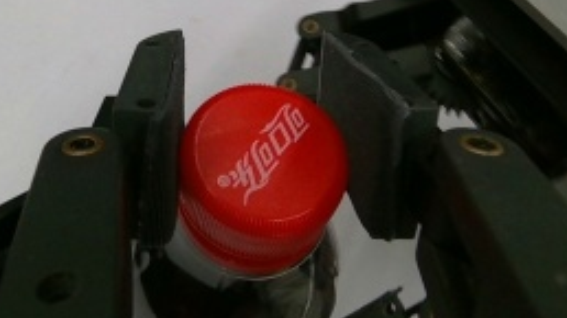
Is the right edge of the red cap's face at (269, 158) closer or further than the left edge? Further.
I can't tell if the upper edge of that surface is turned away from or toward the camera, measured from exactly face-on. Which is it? Away.
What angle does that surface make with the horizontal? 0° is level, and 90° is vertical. 2°.
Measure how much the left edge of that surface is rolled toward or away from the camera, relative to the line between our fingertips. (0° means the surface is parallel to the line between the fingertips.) 5° toward.
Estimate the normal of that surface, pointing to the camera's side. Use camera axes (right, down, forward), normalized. (0.21, -0.40, -0.89)
